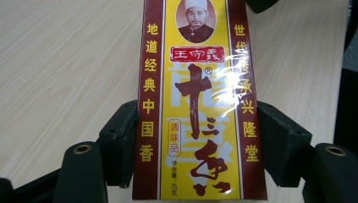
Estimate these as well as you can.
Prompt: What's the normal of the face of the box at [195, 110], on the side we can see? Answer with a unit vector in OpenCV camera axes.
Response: (0.01, -0.26, -0.97)

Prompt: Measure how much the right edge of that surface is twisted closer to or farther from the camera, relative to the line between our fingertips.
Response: farther from the camera by 1 deg

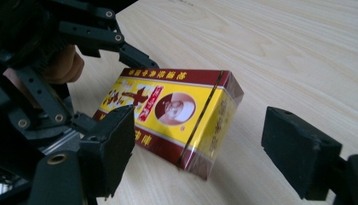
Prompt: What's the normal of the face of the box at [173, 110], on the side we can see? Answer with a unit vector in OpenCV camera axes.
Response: (-0.54, -0.49, -0.69)

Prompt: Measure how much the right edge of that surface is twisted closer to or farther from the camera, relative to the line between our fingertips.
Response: closer to the camera by 33 deg

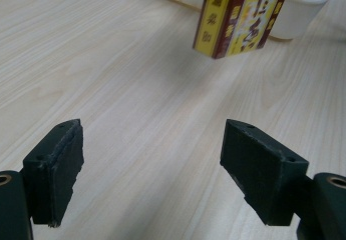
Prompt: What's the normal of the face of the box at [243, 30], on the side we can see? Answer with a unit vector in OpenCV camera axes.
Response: (0.64, 0.51, -0.58)

